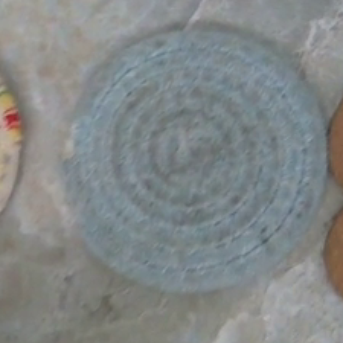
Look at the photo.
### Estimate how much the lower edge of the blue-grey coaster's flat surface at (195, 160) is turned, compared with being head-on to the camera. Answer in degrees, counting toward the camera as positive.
7

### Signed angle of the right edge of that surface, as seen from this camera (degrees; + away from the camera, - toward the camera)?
2

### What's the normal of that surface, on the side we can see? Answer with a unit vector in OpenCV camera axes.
(0.00, -0.10, -0.99)

